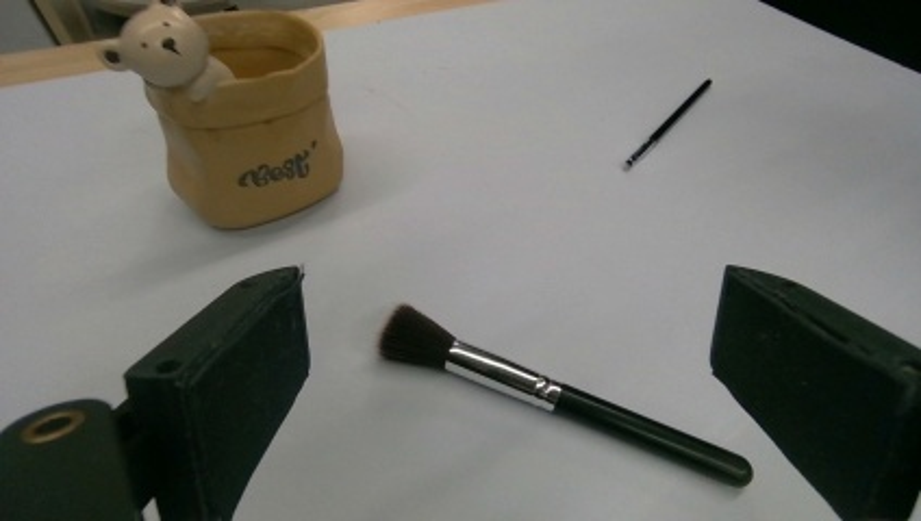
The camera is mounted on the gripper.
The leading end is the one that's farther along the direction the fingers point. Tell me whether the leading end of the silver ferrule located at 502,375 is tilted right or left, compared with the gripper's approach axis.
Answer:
left
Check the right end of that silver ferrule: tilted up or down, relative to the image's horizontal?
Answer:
down
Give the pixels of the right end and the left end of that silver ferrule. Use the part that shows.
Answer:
557,397 and 448,354
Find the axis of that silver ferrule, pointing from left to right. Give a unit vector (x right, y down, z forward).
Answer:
(0.93, 0.34, -0.16)
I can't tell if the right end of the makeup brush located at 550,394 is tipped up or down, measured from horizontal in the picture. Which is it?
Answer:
down
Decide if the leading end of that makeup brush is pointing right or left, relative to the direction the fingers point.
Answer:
left
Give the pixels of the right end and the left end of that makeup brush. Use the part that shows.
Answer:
751,475 and 385,327
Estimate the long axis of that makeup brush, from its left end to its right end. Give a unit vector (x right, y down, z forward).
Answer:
(0.92, 0.34, -0.18)
